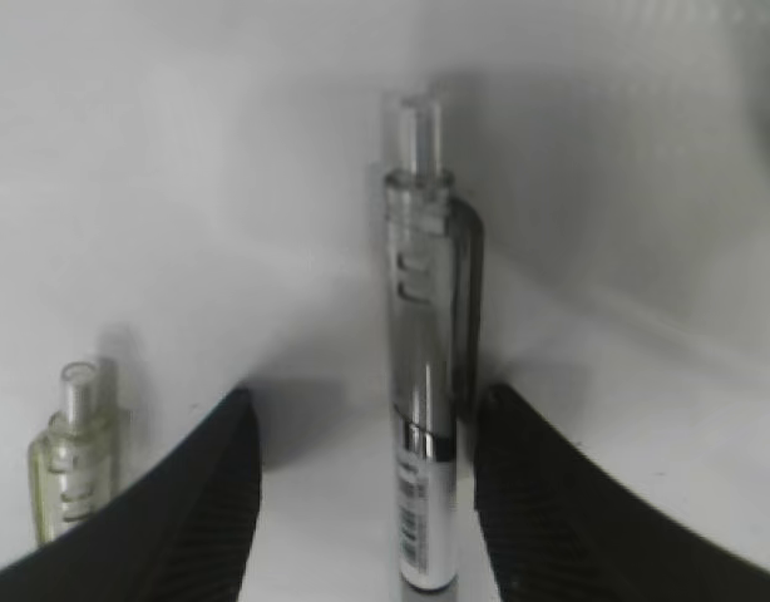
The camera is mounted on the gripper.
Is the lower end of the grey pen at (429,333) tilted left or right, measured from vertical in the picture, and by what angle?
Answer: 0 deg
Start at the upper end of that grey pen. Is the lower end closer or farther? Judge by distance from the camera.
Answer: farther
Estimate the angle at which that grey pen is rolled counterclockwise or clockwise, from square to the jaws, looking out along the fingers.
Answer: counterclockwise by 2 deg
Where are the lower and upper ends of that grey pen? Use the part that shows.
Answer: (428,591) and (430,95)
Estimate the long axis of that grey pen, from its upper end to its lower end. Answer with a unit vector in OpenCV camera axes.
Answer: x=0.02, y=0.92, z=0.40
